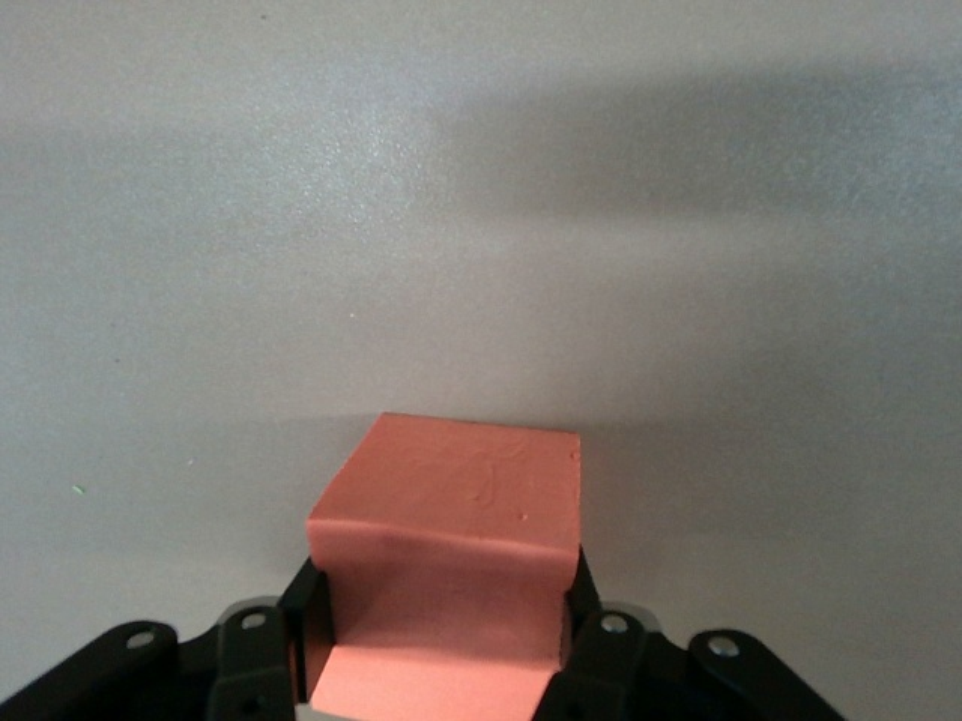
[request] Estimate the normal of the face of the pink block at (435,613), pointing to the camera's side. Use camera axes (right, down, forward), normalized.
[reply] x=-0.11, y=0.30, z=-0.95
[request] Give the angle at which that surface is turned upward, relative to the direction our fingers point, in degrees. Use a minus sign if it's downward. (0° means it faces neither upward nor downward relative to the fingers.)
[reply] -13
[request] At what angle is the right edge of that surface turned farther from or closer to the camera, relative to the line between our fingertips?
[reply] Closer to the camera by 6 deg
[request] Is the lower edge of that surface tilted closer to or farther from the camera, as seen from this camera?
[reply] Farther from the camera
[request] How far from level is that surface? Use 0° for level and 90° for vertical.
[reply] 1 deg
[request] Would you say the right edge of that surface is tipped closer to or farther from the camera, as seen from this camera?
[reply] Closer to the camera
